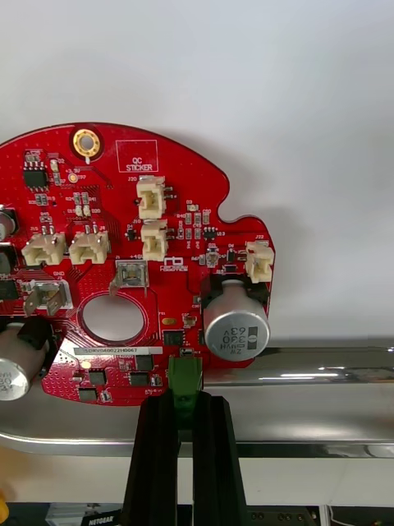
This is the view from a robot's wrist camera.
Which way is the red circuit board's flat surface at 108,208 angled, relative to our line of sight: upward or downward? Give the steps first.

Normal (right, down, forward): x=0.04, y=0.46, z=-0.89
Result: Down

